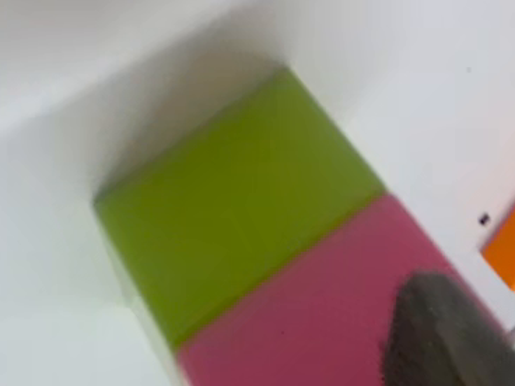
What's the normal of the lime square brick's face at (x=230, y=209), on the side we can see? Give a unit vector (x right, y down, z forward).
x=-0.11, y=-0.35, z=-0.93
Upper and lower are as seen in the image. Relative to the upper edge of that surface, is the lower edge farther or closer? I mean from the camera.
Closer.
